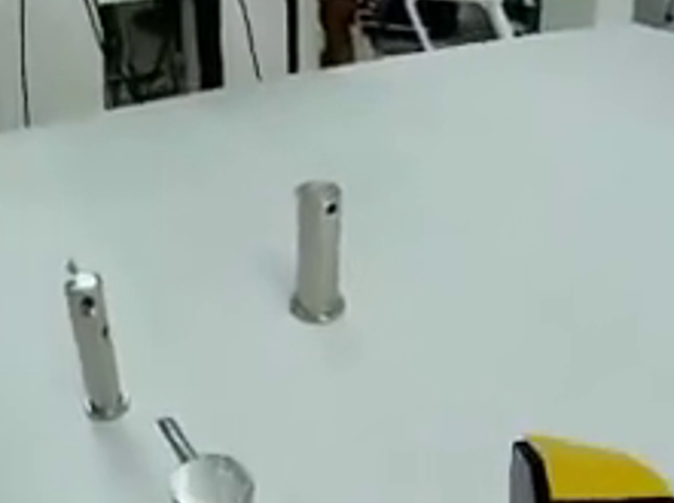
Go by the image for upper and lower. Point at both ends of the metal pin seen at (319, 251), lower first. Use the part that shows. (318, 321) and (319, 181)
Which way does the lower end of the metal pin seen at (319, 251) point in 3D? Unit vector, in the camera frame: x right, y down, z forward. [-0.01, 0.85, 0.52]
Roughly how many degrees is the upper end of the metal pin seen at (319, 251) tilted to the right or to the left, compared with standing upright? left by 1 deg
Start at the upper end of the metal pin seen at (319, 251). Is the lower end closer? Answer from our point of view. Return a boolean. false
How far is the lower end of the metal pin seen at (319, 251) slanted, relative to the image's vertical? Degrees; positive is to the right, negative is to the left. 0
